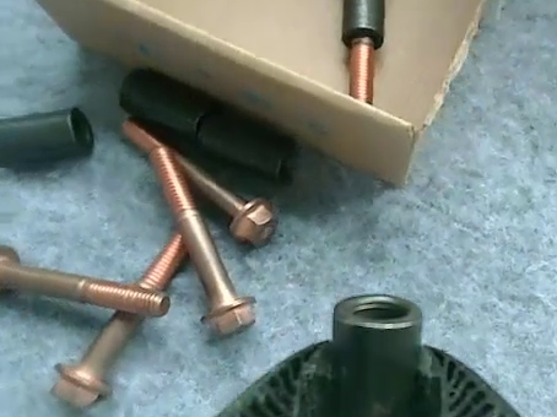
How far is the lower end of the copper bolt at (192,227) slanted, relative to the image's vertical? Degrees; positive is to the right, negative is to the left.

24

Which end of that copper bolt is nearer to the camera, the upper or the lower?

Lower

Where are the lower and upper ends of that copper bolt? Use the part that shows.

(237,331) and (143,115)

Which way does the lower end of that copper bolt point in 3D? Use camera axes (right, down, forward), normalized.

[0.39, 0.85, -0.36]

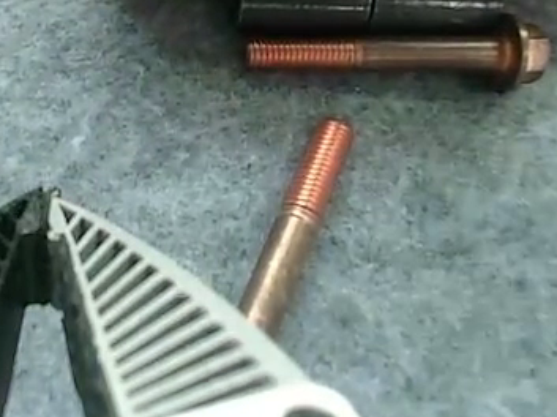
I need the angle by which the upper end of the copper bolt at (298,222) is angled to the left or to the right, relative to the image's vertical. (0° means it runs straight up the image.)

Right by 22 deg

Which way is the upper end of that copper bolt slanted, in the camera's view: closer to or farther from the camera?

Farther

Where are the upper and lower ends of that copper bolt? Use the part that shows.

(340,119) and (255,327)

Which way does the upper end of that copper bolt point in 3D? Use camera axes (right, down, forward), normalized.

[0.36, -0.84, 0.40]

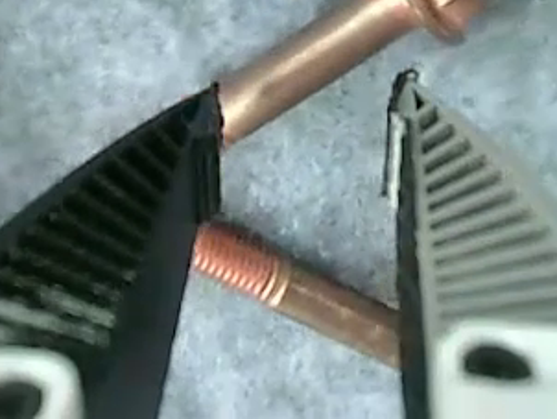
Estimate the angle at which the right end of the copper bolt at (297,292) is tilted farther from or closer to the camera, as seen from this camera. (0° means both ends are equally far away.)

Farther by 22 deg

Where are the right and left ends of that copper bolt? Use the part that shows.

(404,347) and (195,240)

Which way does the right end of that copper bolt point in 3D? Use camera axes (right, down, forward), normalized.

[0.85, 0.43, 0.31]

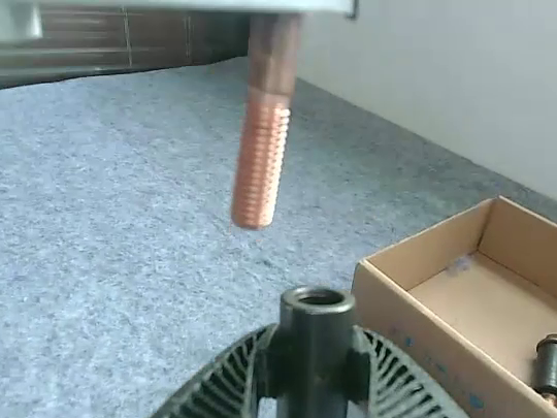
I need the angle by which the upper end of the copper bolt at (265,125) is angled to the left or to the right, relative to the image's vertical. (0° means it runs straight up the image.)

Right by 7 deg

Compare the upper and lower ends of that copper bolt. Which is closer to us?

Upper

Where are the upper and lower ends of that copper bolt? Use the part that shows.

(279,10) and (252,229)

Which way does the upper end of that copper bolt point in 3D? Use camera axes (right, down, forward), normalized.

[0.14, -0.94, -0.32]

